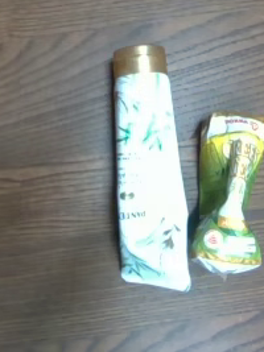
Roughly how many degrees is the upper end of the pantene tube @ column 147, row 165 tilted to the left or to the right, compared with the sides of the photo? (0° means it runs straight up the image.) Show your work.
Ends: upper column 137, row 45; lower column 158, row 292
Result: 5° left
